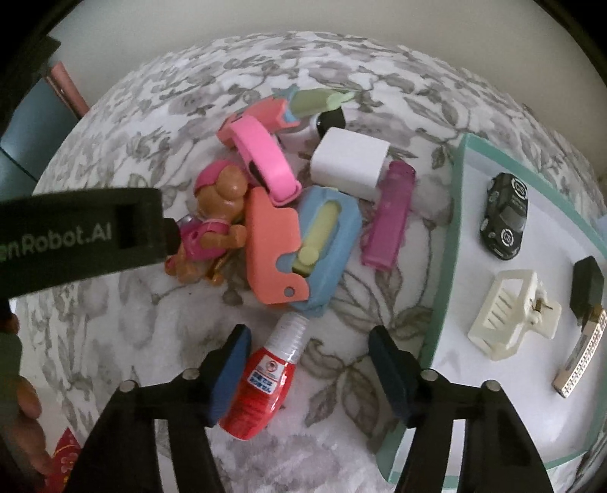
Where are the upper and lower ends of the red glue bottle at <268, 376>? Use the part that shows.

<300, 314> and <236, 437>

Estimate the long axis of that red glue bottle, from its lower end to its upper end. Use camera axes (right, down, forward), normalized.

(0.43, -0.77, 0.46)

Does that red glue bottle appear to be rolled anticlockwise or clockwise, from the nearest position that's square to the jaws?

Clockwise

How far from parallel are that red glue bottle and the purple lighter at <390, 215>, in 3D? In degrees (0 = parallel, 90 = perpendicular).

12 deg

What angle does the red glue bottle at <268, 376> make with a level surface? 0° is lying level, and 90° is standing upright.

10 deg

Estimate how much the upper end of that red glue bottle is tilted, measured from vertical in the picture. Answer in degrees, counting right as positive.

27

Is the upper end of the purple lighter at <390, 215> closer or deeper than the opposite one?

Deeper

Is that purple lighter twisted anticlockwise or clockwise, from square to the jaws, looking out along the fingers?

Clockwise

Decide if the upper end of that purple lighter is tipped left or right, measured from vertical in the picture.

Right

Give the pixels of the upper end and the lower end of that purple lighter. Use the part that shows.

<403, 161> and <376, 269>

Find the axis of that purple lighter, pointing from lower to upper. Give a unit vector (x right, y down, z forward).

(0.36, -0.88, 0.30)

